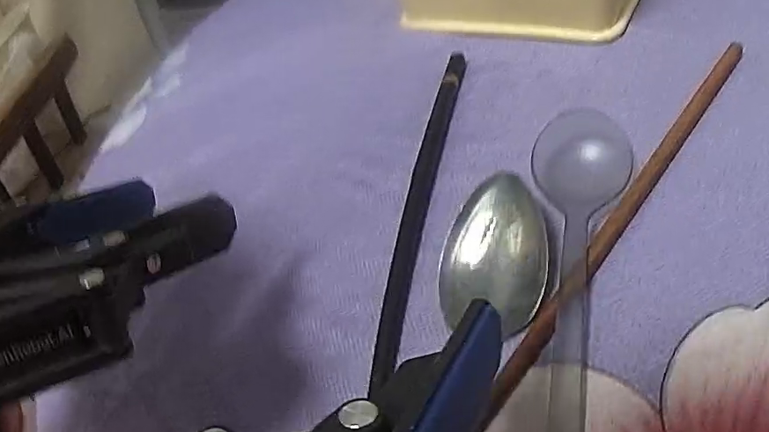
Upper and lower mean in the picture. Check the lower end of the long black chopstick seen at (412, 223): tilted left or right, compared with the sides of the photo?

left

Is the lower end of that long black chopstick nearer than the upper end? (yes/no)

yes

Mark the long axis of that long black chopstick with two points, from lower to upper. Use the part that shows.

(379, 396) and (460, 53)

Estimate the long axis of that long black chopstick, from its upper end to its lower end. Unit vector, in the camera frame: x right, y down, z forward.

(-0.23, 0.77, -0.59)

